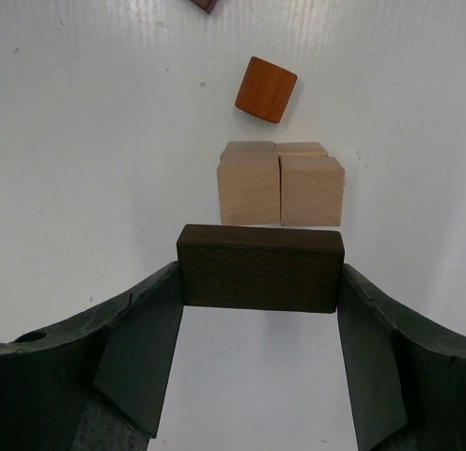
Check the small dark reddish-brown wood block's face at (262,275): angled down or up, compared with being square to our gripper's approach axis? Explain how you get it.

Normal (right, down, forward): x=-0.18, y=0.46, z=-0.87
Fingers: x=0.08, y=-0.77, z=0.63
Result: Up

